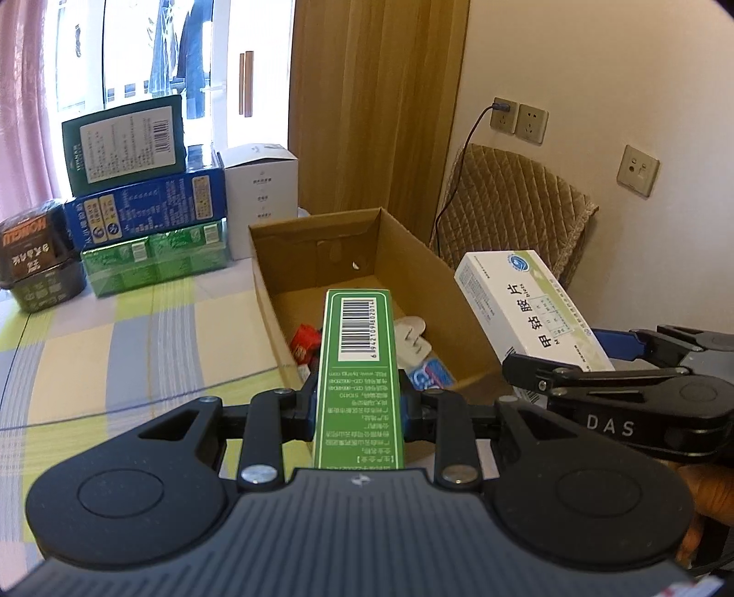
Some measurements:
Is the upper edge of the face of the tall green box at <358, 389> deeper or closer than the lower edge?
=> deeper
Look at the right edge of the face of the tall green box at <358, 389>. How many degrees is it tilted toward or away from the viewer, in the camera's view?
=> 1 deg toward
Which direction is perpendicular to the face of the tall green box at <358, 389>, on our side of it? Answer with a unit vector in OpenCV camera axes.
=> [0.00, -0.74, -0.67]
